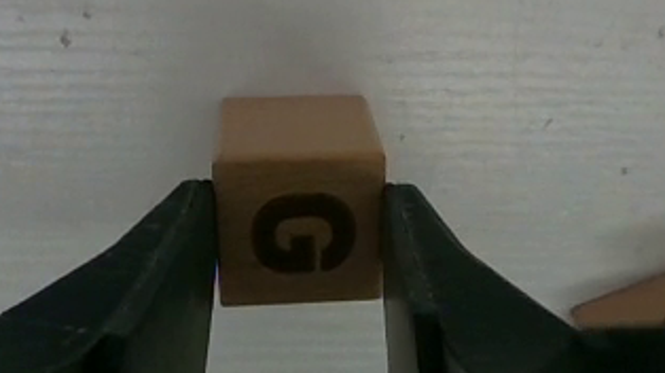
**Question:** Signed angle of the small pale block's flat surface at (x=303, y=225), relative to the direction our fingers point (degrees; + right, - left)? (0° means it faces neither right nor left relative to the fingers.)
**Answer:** 7

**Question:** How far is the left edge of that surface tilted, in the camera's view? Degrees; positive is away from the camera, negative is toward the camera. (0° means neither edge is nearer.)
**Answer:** -5

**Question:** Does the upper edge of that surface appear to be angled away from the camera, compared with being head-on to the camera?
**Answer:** no

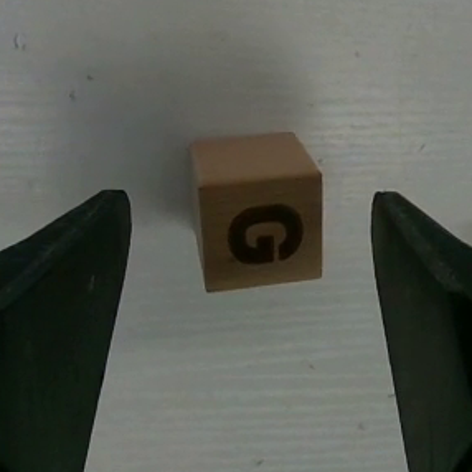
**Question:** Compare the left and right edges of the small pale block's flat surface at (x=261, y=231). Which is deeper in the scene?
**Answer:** the right edge

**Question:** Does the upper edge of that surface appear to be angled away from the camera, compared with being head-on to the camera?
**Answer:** no

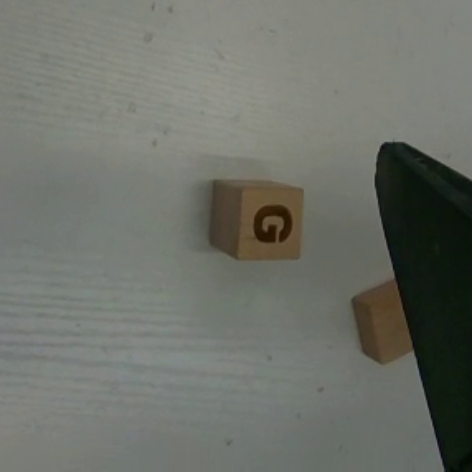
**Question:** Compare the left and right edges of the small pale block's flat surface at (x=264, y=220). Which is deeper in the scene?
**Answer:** the right edge

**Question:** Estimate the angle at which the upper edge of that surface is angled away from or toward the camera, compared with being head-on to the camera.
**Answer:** toward the camera by 8 degrees

